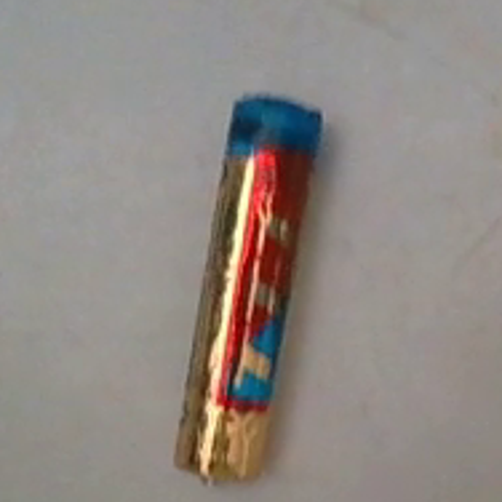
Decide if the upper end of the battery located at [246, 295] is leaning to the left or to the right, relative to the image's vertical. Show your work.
Ends: upper [276, 96]; lower [217, 483]
Result: Right.

